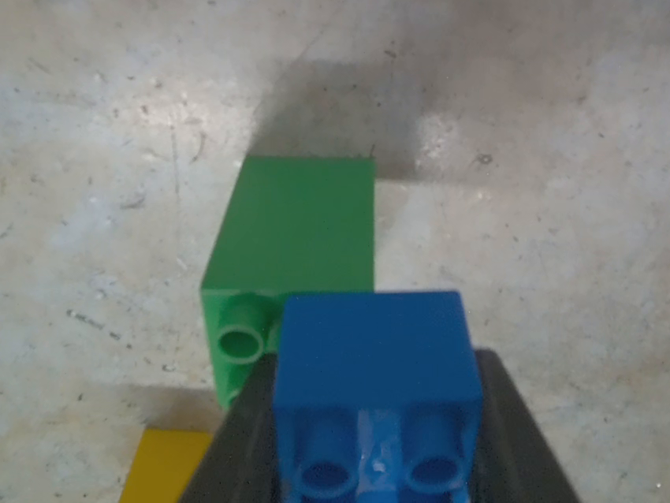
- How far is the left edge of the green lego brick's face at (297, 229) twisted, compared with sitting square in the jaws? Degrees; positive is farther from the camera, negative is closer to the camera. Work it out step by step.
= Normal (right, down, forward): x=0.02, y=-0.65, z=-0.76
Line between the fingertips: x=1.00, y=0.02, z=-0.09
Result: -4
